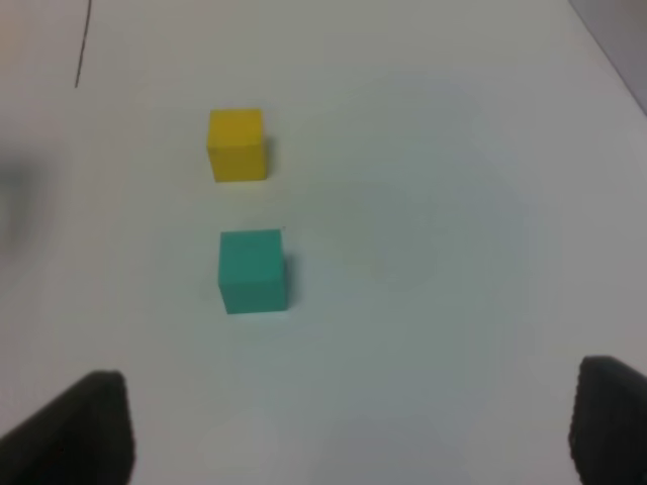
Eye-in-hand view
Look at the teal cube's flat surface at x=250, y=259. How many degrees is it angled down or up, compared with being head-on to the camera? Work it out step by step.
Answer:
Normal (right, down, forward): (-0.02, -0.56, -0.83)
Result: Up by 33°
